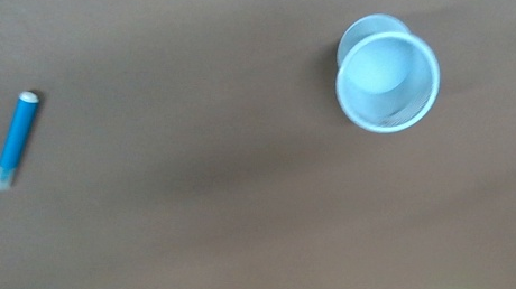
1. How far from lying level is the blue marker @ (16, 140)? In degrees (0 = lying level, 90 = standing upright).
3°
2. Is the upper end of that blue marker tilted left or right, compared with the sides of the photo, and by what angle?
right by 17°
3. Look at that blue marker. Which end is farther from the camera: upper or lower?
lower
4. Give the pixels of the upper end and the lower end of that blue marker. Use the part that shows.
(30, 92) and (1, 188)
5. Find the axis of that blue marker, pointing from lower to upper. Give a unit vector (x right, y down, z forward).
x=0.48, y=-0.75, z=-0.45
